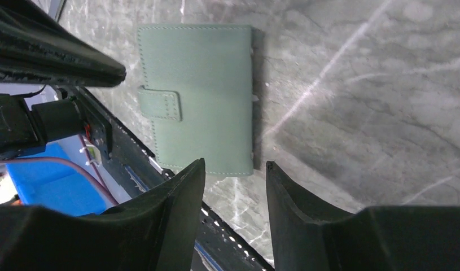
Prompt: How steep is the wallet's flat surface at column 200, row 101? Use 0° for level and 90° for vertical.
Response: 30°

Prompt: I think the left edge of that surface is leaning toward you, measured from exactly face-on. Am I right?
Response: no

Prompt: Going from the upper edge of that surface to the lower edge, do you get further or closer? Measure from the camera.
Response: further

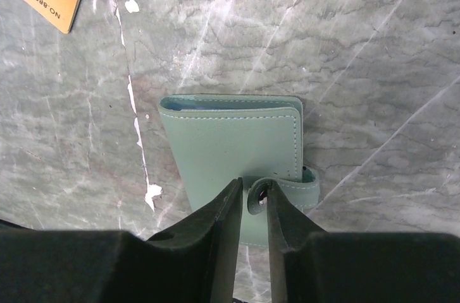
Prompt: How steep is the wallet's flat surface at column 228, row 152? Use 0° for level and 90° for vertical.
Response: 5°

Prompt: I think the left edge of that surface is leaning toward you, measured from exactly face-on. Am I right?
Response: no

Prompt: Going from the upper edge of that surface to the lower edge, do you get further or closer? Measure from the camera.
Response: further

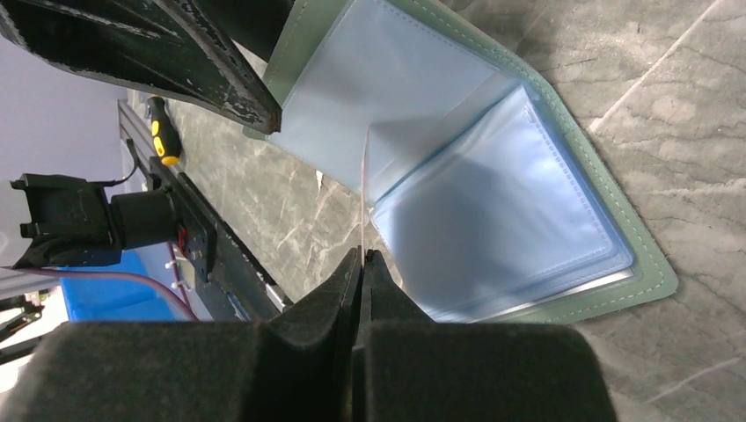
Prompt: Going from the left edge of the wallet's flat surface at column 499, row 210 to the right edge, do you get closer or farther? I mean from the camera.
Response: closer

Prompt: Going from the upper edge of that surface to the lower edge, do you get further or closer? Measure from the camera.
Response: further

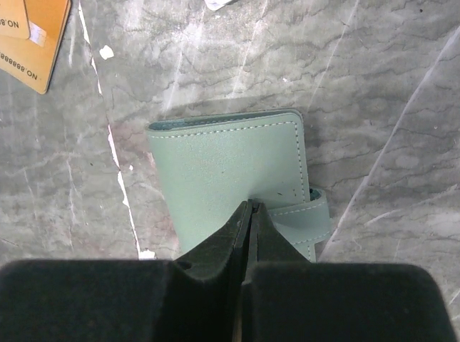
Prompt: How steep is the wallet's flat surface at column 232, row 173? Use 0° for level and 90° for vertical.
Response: 8°

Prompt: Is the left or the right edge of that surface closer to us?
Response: the right edge

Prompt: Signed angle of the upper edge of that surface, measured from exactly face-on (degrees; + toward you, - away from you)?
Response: 19

